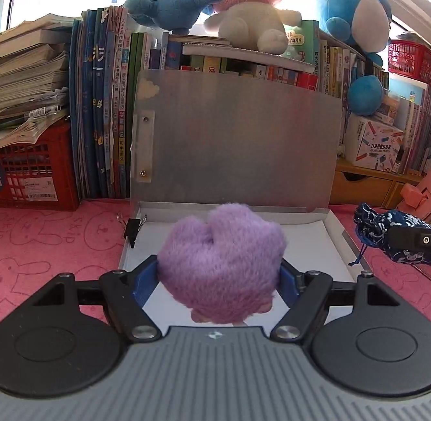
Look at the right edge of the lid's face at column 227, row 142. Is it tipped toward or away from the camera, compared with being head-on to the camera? away
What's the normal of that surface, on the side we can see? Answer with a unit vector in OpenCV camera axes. x=0.13, y=0.32, z=-0.94
